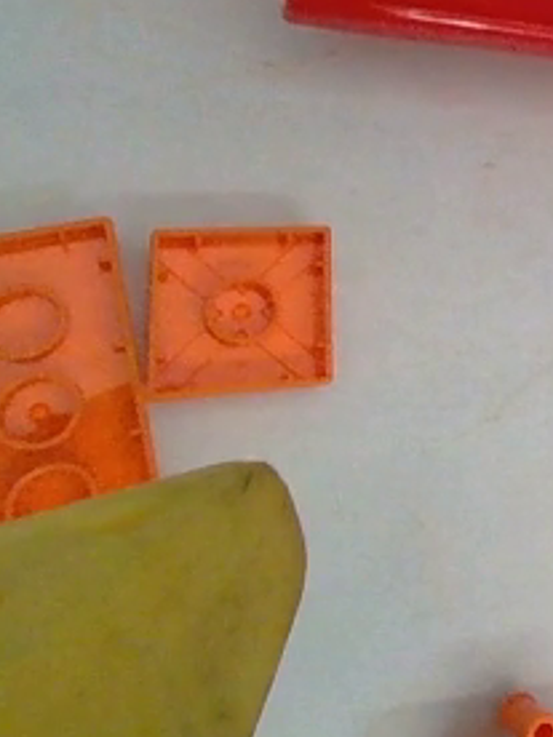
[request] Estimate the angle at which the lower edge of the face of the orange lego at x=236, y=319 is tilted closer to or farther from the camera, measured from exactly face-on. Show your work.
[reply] Normal (right, down, forward): x=0.12, y=-0.01, z=-0.99
Result: 3 degrees closer to the camera.
